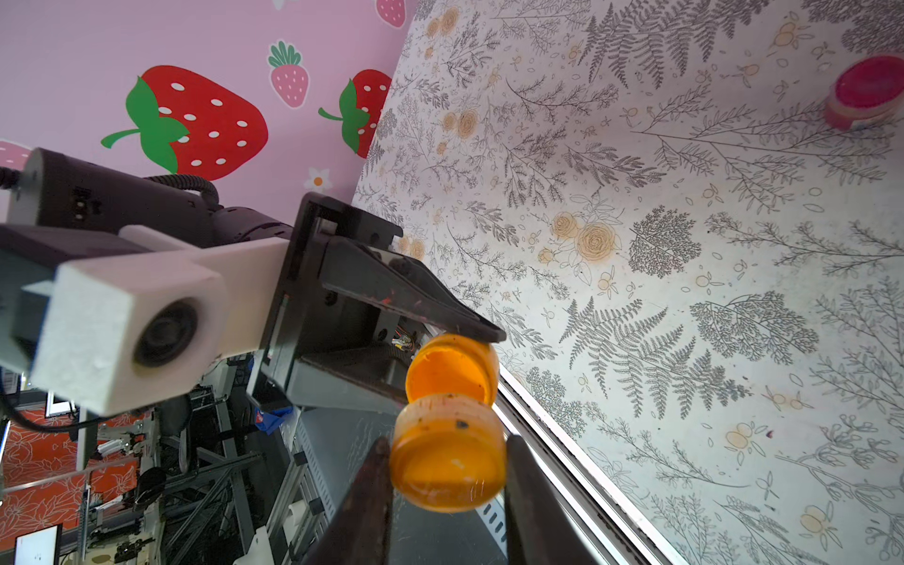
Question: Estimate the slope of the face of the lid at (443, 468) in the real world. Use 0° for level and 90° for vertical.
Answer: 46°

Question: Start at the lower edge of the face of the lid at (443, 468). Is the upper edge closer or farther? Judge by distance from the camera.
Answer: Closer

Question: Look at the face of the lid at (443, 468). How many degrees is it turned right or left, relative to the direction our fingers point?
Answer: 0°

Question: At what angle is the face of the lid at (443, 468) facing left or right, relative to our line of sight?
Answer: Left by 2°

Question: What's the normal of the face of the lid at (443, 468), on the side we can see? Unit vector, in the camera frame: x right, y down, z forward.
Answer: (0.00, 0.26, -0.97)

